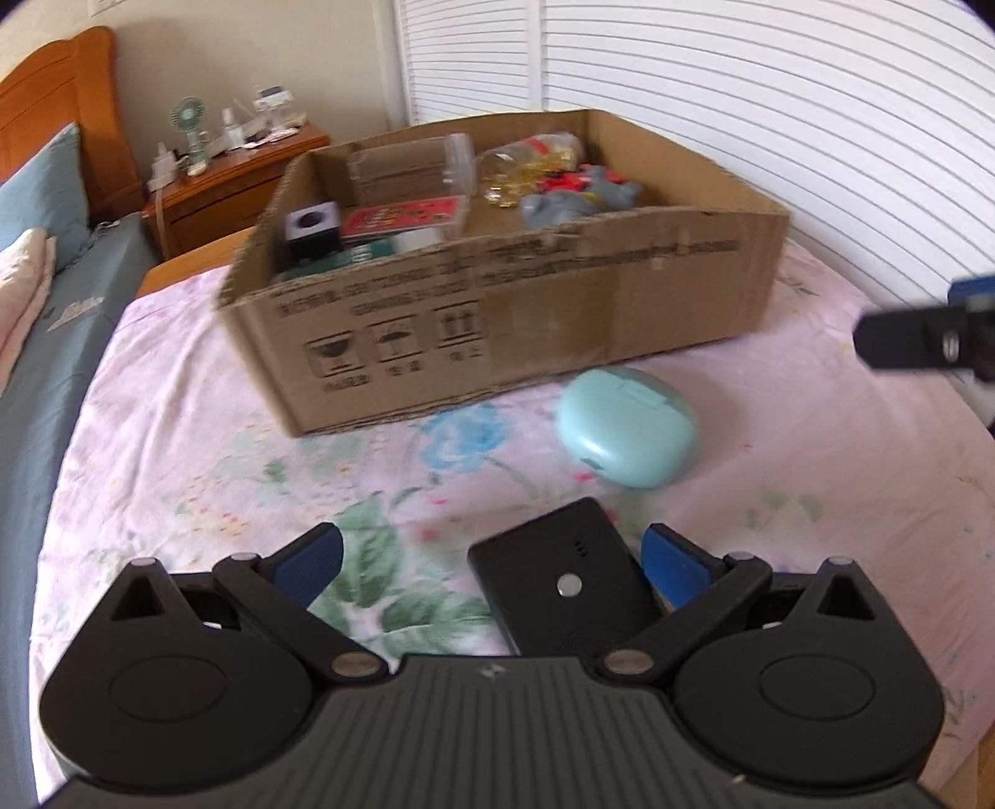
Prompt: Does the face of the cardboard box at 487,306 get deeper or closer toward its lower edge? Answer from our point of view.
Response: Deeper

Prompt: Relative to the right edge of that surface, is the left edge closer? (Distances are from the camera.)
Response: Yes

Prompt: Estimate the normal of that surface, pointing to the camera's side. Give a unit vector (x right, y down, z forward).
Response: [0.25, 0.69, -0.68]

